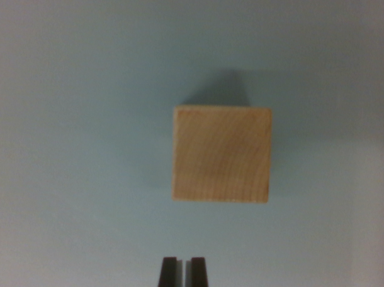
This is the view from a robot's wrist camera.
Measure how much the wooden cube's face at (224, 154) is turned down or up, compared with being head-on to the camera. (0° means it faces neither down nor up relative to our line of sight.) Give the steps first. Normal (right, down, forward): x=0.04, y=0.08, z=-1.00
Result: Down by 6°
